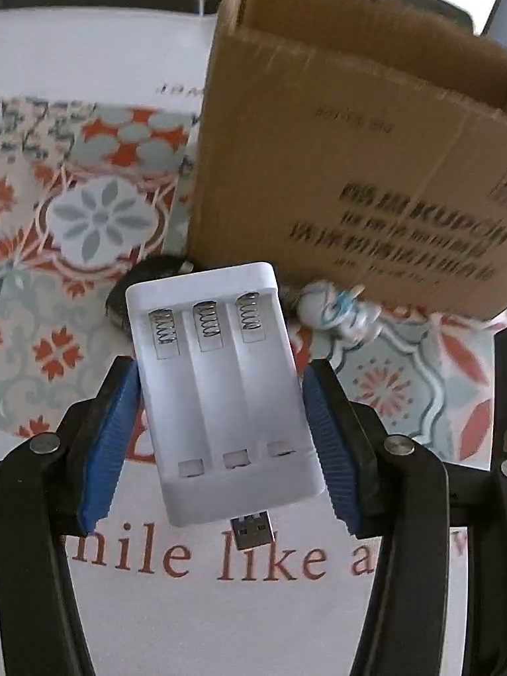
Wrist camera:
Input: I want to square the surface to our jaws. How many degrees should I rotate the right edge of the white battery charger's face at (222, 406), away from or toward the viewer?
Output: Turn it 3° toward the viewer.
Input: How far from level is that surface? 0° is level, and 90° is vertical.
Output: 16°.
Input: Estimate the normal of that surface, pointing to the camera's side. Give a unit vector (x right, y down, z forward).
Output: x=0.14, y=-0.19, z=-0.97
